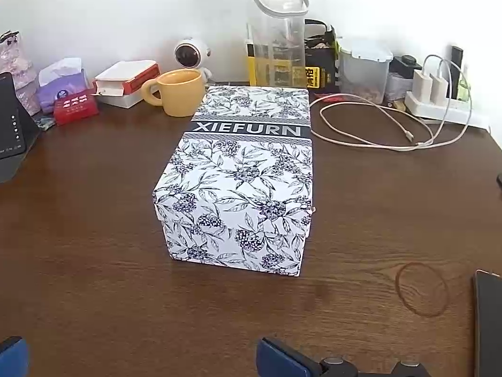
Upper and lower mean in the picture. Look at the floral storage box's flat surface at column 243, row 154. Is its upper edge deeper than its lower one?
Yep.
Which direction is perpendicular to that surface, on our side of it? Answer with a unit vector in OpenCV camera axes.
x=-0.02, y=-0.79, z=-0.62
